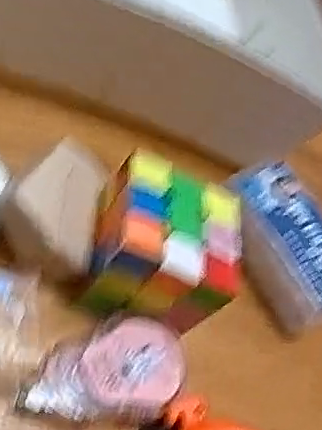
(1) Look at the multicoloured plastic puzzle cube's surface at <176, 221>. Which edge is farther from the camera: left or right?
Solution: the right edge
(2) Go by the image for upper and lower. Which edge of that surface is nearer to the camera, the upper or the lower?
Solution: the lower edge
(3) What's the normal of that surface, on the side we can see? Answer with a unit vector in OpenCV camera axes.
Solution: [0.54, -0.47, -0.70]
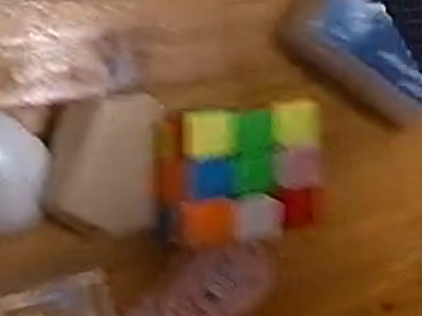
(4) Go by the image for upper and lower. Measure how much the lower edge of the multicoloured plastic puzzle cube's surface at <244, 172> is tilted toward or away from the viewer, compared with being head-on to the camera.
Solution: 4° away from the viewer
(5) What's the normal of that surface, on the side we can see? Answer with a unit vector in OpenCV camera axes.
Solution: [0.40, 0.05, -0.92]
